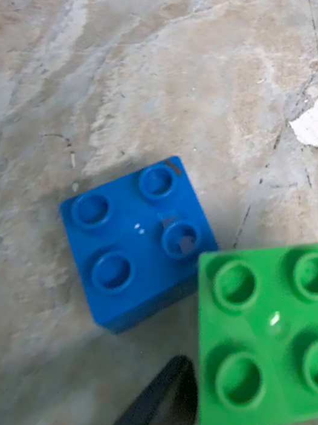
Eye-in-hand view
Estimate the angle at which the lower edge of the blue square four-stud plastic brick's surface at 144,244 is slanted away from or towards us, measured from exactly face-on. 13° towards.
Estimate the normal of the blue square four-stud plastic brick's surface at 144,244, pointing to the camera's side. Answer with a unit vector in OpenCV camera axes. x=-0.12, y=-0.29, z=-0.95
